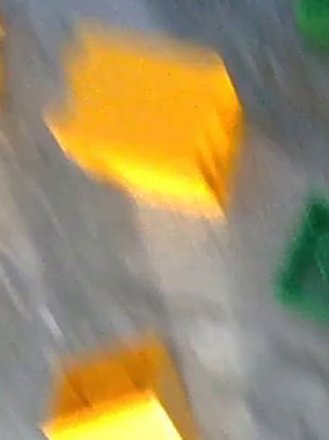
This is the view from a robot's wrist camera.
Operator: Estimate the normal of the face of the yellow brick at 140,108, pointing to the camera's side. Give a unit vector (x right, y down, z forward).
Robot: x=-0.27, y=-0.27, z=-0.92
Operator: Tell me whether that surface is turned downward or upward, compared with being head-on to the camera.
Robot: upward
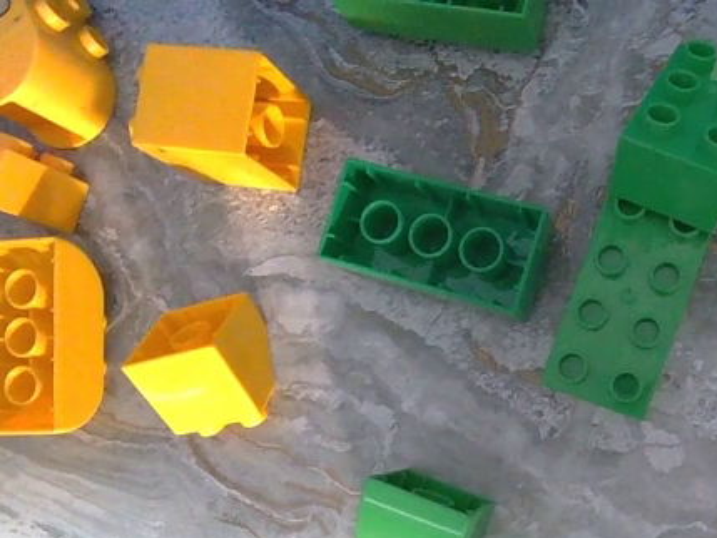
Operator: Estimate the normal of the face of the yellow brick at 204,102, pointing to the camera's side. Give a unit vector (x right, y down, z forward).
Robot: x=-0.40, y=-0.21, z=-0.89
